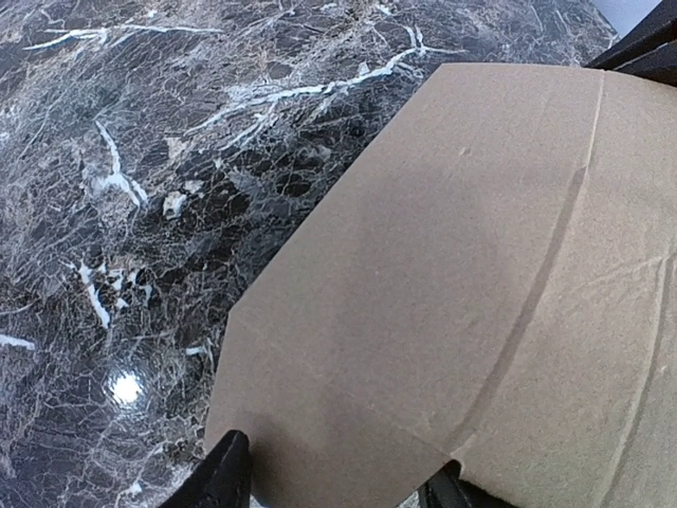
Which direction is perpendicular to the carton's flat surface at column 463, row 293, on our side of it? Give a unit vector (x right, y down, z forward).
x=-0.35, y=-0.58, z=-0.73
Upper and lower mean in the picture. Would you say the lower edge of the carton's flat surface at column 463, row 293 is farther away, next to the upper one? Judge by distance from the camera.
nope
